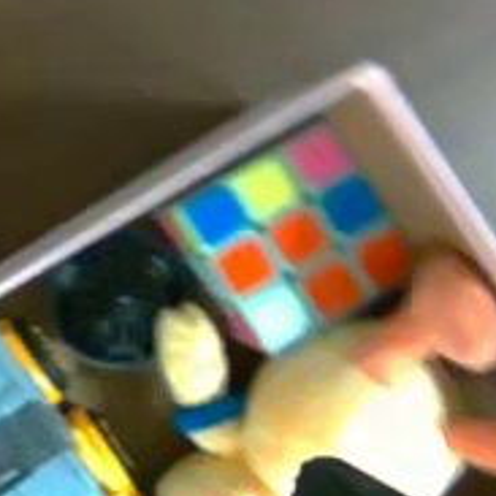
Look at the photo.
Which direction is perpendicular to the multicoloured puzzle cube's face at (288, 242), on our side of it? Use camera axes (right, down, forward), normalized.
[0.27, 0.03, -0.96]

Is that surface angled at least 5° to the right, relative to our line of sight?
yes

